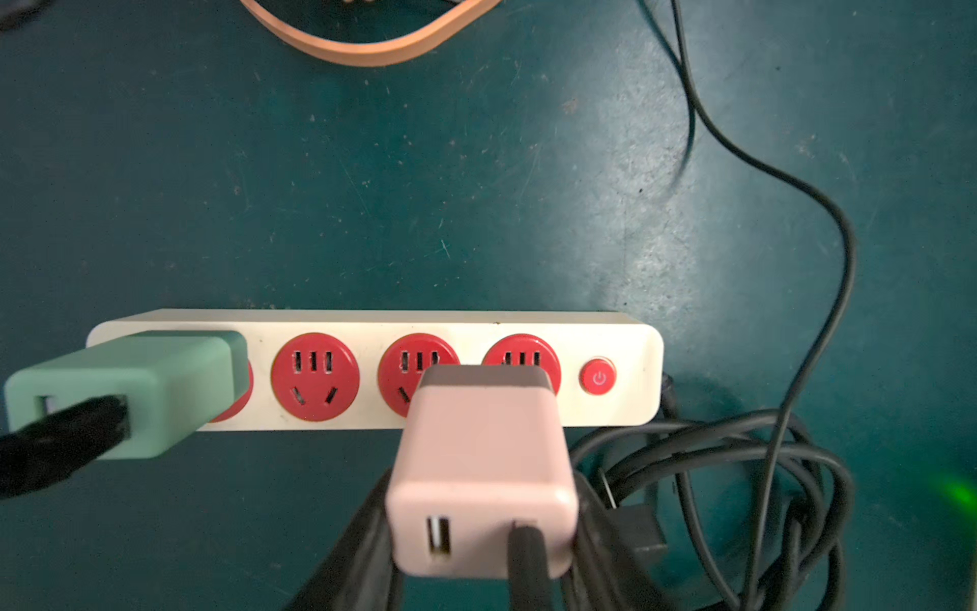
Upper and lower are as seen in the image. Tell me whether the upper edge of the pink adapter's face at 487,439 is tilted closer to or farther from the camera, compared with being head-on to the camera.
Farther.
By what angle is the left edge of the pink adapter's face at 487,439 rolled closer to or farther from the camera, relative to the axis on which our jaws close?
1° closer.
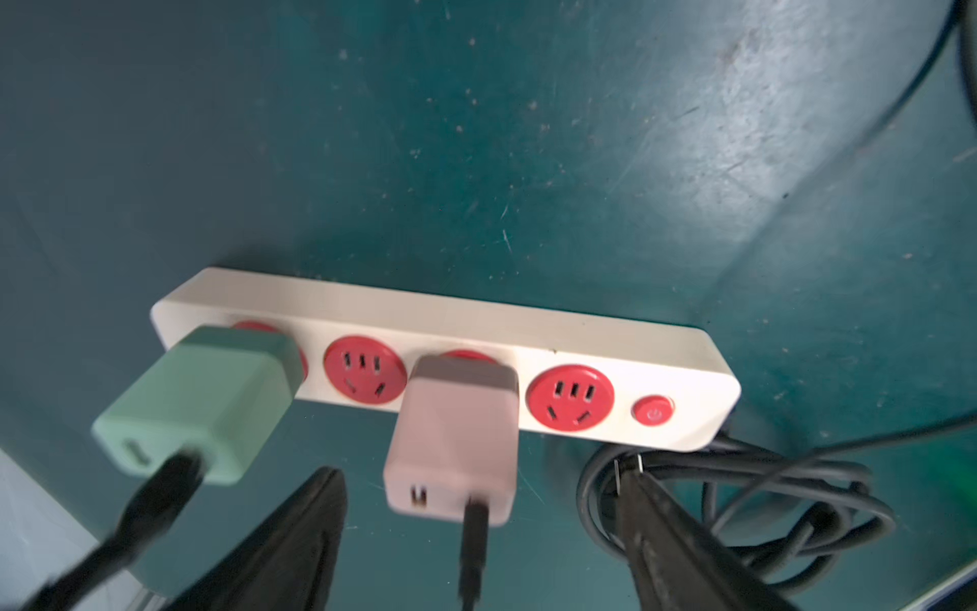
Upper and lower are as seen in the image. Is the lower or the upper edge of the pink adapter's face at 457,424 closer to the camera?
Lower.
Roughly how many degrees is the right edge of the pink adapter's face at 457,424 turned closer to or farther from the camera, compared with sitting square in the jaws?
4° farther.
